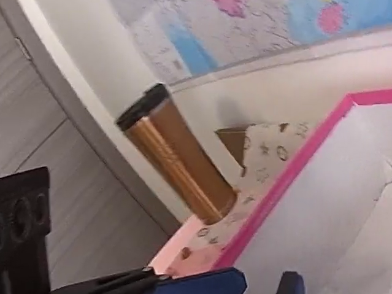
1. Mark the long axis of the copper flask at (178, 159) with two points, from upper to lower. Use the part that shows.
(135, 99) and (225, 216)
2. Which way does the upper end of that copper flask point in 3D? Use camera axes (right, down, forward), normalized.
[-0.58, -0.76, -0.30]
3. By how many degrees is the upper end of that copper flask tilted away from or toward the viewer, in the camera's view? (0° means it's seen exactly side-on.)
toward by 18 degrees
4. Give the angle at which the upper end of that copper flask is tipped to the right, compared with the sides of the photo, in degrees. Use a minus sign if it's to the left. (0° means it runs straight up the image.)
-38
